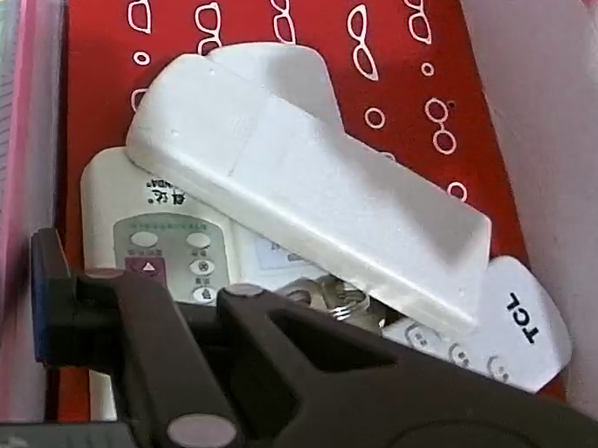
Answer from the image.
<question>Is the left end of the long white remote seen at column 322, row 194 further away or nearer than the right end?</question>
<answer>nearer</answer>
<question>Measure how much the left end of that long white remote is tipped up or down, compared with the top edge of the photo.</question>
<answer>up by 31°</answer>
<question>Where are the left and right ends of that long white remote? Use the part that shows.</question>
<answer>column 145, row 93 and column 491, row 297</answer>
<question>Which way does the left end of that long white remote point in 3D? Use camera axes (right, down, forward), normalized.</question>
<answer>[-0.86, -0.50, -0.15]</answer>
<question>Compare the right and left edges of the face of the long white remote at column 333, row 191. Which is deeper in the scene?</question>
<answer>right</answer>
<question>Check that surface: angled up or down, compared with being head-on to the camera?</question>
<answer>up</answer>
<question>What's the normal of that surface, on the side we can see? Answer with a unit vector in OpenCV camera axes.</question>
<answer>[0.40, -0.45, -0.80]</answer>
